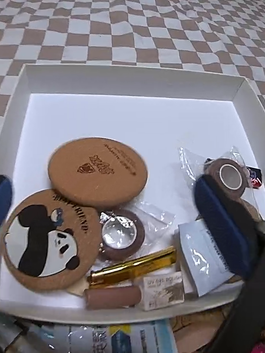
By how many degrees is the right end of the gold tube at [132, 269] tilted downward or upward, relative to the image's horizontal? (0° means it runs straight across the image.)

up by 18°

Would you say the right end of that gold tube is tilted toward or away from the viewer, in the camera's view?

away

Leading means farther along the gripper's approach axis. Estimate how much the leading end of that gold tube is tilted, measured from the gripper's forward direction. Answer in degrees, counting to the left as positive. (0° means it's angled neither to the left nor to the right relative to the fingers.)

-75

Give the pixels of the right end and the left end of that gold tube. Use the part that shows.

[177, 252] and [87, 282]

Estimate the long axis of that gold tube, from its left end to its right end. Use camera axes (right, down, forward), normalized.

[0.92, -0.24, 0.31]

